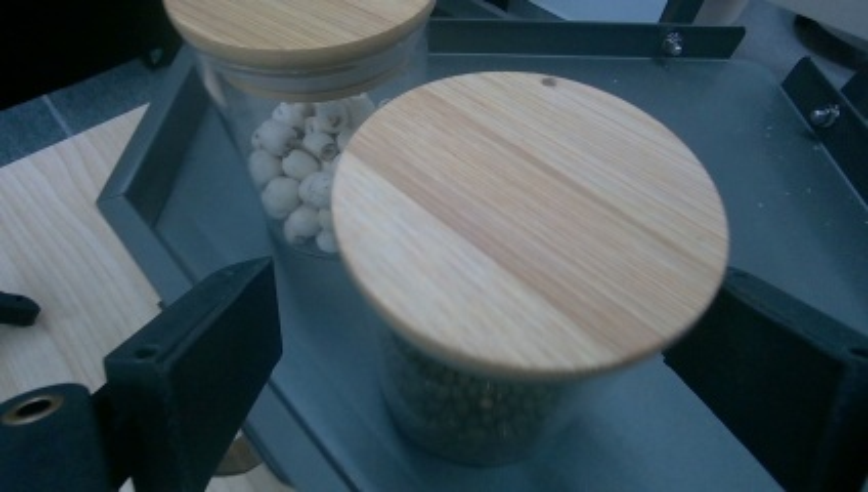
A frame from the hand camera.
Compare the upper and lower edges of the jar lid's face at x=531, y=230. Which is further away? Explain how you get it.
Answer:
Normal (right, down, forward): x=0.00, y=-0.57, z=-0.82
Result: The upper edge.
